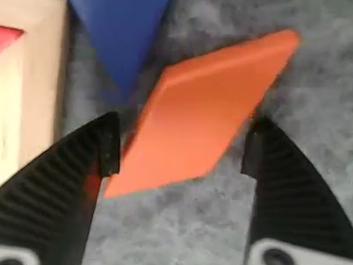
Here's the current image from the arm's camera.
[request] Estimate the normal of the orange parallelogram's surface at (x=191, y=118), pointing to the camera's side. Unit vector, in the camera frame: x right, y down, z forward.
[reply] (0.08, 0.65, -0.76)
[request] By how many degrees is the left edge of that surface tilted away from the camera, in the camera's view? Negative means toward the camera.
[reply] -8
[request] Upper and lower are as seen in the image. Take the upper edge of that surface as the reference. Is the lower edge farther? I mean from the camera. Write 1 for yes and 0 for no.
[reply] 1
